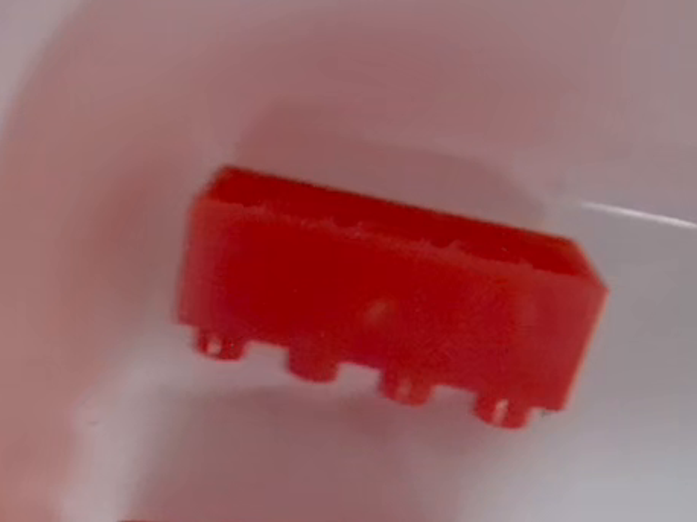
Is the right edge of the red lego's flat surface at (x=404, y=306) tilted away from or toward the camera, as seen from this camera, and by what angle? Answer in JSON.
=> {"direction": "away", "degrees": 3}
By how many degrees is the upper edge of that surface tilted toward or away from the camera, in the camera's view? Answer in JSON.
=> {"direction": "toward", "degrees": 4}
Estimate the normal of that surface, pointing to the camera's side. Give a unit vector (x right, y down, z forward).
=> (0.00, 0.03, -1.00)
